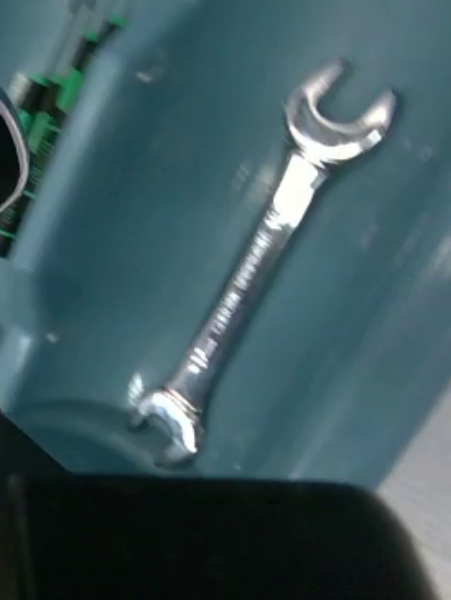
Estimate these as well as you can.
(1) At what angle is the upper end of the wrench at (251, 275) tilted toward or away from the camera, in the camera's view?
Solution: Toward the camera by 6°
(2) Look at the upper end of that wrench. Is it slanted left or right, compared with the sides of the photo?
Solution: Right
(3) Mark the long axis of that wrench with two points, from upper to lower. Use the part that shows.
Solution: (362, 67) and (151, 459)
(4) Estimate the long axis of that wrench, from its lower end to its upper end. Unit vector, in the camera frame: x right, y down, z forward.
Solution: x=0.44, y=-0.89, z=-0.14
